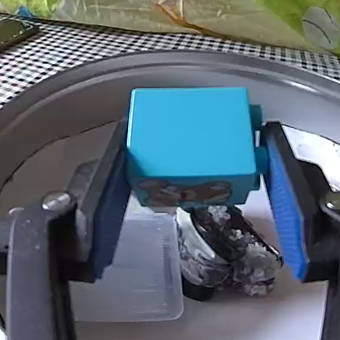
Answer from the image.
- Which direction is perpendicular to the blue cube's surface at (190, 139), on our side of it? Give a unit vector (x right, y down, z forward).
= (-0.09, -0.34, -0.93)
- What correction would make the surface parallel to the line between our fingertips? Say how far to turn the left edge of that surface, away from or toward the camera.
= turn it toward the camera by 2 degrees
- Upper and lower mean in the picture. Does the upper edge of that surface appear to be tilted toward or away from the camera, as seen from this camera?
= away from the camera
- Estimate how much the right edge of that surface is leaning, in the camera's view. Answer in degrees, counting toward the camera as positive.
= 2
